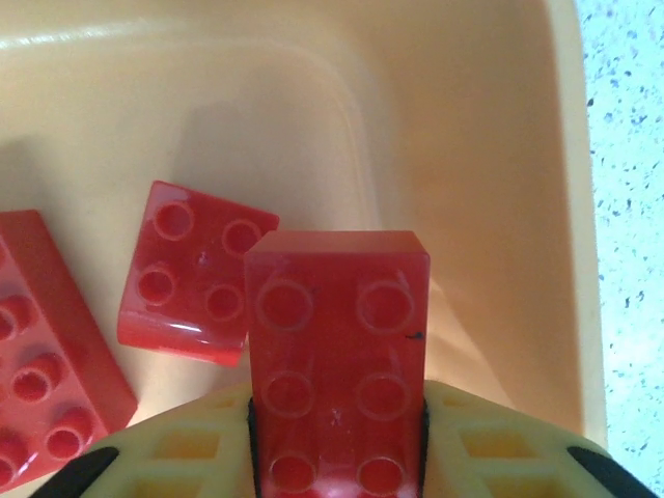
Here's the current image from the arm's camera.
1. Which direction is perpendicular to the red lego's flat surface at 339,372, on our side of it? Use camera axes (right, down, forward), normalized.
[-0.04, 0.18, -0.98]
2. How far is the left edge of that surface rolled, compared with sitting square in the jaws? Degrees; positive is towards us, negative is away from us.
-2
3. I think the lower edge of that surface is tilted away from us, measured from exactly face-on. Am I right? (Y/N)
Y
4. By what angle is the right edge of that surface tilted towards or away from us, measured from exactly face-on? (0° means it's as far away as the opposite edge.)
Towards us by 1 degree
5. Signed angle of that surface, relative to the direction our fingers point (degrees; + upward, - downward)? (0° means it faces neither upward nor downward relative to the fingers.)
15
